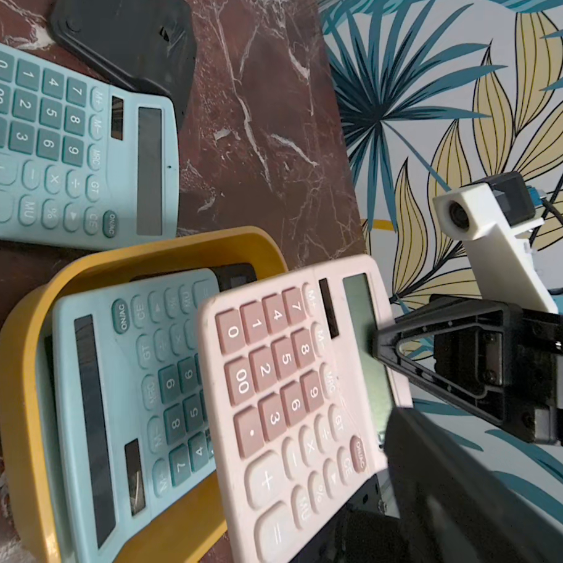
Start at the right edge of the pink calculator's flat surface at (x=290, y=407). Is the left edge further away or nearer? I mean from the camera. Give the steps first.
Normal (right, down, forward): [0.76, -0.09, -0.65]
Result: Nearer.
